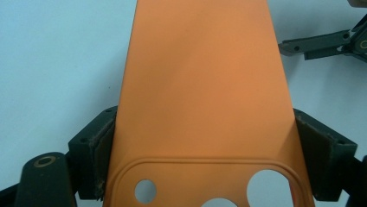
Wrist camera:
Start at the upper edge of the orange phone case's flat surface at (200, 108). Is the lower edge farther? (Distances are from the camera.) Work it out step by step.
Normal (right, down, forward): x=0.01, y=-0.36, z=-0.93
Result: no
